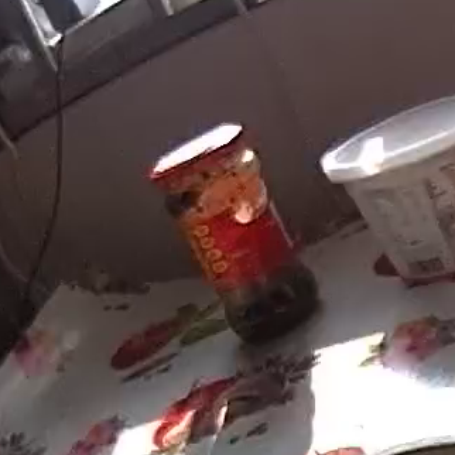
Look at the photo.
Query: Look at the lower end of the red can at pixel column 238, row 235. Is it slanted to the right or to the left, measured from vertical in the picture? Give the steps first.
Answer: Ends: lower column 288, row 330; upper column 190, row 139
Result: Right
